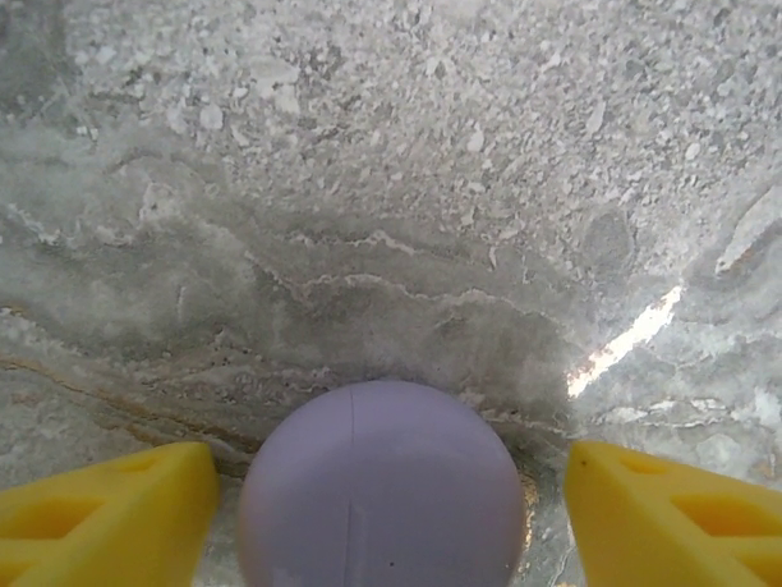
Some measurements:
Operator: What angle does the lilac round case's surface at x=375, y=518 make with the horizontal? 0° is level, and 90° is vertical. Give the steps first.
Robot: Normal (right, down, forward): [0.01, -0.02, -1.00]
Up: [0.13, 0.18, -0.97]
Result: 14 degrees
